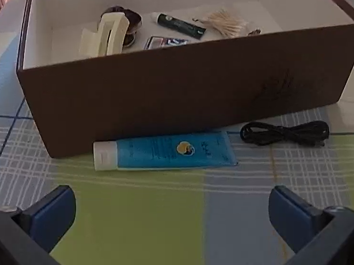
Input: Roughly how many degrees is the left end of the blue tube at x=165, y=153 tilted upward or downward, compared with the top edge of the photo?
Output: 3° down.
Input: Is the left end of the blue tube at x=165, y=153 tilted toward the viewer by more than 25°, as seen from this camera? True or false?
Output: False.
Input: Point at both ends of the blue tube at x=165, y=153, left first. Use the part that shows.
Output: x=93, y=157 and x=236, y=148
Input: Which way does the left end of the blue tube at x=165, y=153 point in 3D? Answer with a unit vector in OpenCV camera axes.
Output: x=-0.95, y=0.04, z=-0.31
